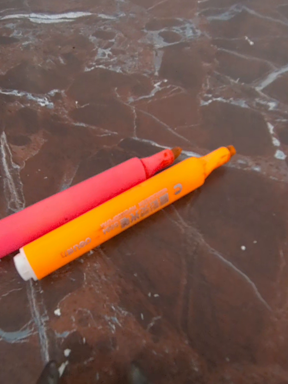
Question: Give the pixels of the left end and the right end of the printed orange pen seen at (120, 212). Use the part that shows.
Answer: (17, 269) and (234, 148)

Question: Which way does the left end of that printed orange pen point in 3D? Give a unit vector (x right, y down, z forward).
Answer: (-0.81, 0.42, -0.41)

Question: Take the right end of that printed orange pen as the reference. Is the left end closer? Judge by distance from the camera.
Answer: Yes

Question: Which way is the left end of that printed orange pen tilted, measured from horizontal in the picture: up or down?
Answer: Down

